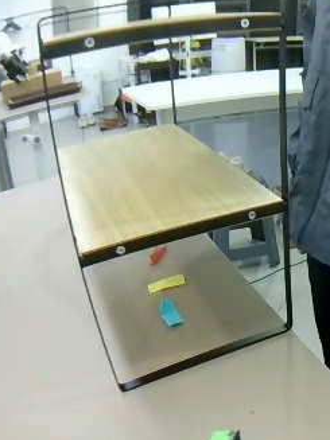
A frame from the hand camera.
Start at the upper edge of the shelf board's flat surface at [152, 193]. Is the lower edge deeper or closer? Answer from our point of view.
closer
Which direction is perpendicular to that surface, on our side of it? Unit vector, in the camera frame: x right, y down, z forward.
(-0.14, -0.90, -0.41)
